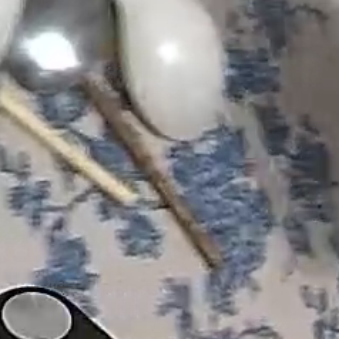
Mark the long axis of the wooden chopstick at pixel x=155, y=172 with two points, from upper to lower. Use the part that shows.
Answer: x=89, y=76 and x=218, y=269
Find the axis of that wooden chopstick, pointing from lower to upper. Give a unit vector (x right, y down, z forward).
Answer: [-0.59, -0.80, -0.12]
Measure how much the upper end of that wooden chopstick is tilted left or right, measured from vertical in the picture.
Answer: left by 34°
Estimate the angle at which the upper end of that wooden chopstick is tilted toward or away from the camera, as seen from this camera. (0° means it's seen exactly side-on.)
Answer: toward by 7°
